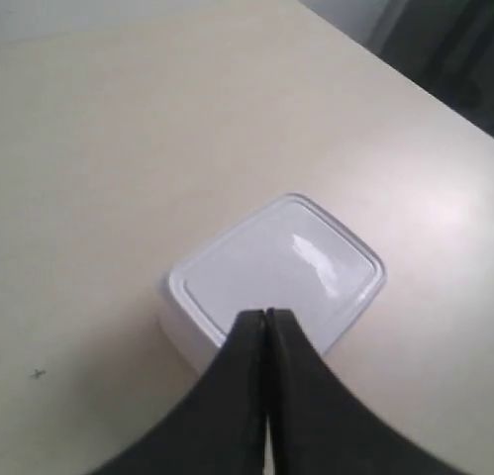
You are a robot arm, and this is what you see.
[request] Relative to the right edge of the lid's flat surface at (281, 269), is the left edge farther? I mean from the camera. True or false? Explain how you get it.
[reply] Normal (right, down, forward): x=0.28, y=-0.61, z=-0.74
Result: false
